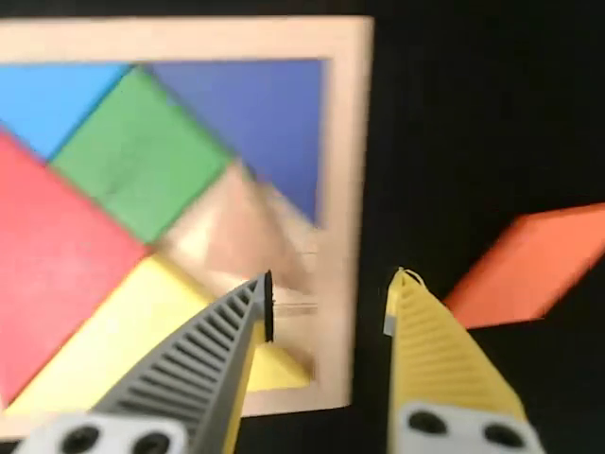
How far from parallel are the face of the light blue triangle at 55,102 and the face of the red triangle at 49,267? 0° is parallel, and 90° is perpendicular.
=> 1 degree
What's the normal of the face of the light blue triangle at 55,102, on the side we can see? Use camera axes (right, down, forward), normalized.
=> (0.08, 0.29, -0.95)
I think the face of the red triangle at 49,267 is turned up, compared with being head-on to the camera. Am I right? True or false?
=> false
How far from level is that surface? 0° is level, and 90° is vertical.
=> 2 degrees
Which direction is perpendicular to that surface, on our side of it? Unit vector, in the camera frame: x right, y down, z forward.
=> (0.08, 0.27, -0.96)
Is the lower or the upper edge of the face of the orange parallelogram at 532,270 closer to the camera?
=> the upper edge
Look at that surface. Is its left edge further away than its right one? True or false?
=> false
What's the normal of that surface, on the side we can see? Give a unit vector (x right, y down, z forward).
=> (0.09, 0.28, -0.96)
